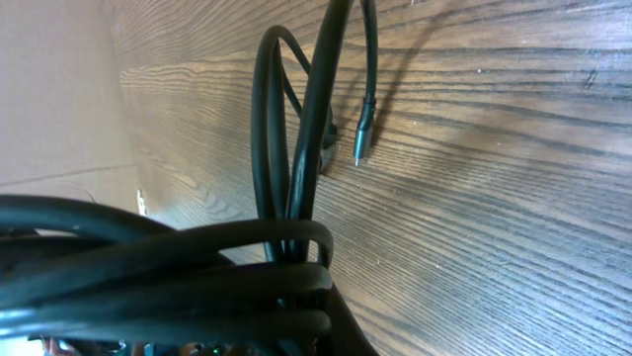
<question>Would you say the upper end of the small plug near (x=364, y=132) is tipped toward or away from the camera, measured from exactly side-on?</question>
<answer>toward the camera</answer>
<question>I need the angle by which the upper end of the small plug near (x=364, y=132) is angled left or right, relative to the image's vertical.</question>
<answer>right by 11°</answer>
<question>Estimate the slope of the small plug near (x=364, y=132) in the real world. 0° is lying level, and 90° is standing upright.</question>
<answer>2°</answer>
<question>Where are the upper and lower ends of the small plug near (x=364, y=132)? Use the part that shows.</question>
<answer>(x=370, y=97) and (x=358, y=165)</answer>
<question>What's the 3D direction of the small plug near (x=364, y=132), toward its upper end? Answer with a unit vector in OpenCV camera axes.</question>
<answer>(0.10, -0.86, -0.50)</answer>
